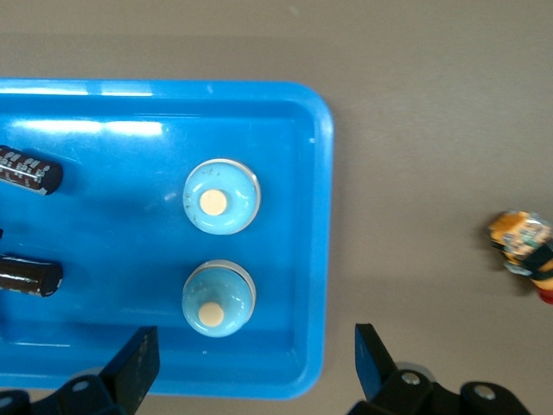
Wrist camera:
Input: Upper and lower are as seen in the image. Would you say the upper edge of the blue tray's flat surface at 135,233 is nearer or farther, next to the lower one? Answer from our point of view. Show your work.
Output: Normal (right, down, forward): (-0.04, 0.15, -0.99)
Result: Nearer
